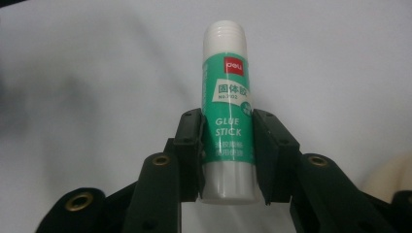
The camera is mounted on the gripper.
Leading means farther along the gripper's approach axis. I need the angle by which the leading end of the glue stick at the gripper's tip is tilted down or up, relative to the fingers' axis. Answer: 47° up
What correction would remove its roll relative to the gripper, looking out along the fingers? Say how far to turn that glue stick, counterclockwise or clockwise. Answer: 0°
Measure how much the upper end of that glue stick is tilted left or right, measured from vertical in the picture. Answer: 3° left
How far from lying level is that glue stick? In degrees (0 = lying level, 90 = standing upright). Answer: 5°
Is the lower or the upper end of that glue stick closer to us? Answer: lower
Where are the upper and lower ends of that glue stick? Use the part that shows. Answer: (222, 20) and (231, 204)
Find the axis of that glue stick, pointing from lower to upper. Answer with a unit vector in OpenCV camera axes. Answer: x=0.00, y=-0.90, z=0.43
